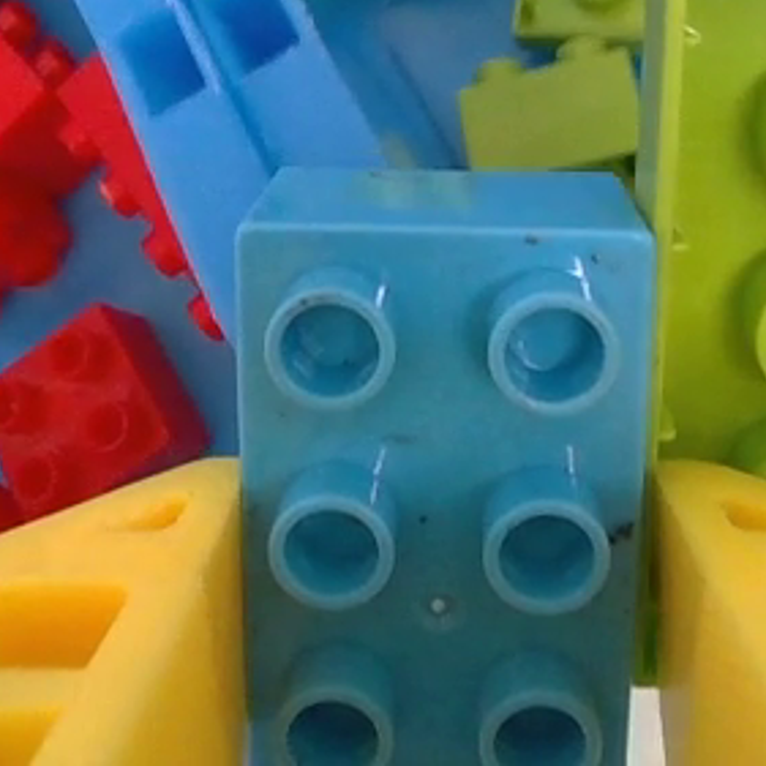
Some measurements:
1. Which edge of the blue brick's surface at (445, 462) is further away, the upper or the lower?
The lower edge
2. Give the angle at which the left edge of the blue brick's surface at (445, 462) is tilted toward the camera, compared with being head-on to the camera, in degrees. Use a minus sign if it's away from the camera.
-1
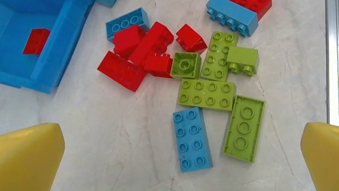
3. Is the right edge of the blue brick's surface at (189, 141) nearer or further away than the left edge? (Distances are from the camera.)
Nearer
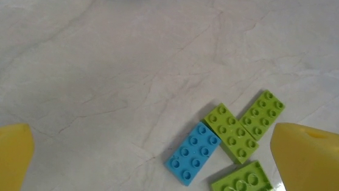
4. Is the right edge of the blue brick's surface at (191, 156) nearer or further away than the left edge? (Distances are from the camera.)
Further away
